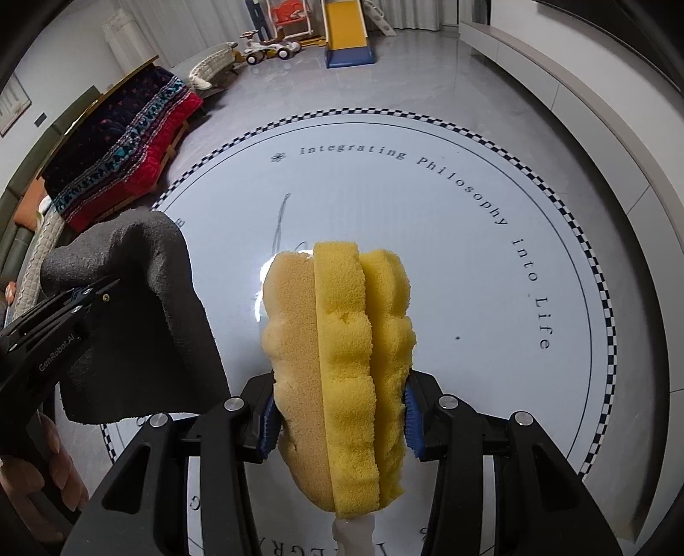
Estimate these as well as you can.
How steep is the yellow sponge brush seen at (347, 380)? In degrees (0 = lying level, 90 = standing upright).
10°
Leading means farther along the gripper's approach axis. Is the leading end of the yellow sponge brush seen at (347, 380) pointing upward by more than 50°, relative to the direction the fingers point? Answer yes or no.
yes
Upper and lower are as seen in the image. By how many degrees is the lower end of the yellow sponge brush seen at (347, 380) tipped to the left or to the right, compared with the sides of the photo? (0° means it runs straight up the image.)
right by 3°
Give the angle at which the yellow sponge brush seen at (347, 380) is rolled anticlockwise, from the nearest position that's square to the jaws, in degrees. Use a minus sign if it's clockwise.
4
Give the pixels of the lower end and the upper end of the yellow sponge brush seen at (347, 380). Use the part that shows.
(356, 516) and (339, 241)
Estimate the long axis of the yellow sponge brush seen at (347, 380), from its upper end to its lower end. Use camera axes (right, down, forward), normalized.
x=0.06, y=0.96, z=-0.27
